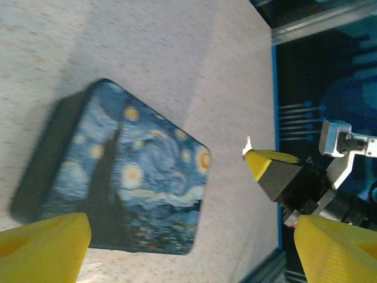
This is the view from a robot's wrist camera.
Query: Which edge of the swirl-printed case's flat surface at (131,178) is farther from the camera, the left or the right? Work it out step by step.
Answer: Normal (right, down, forward): x=0.78, y=-0.05, z=-0.63
Result: right
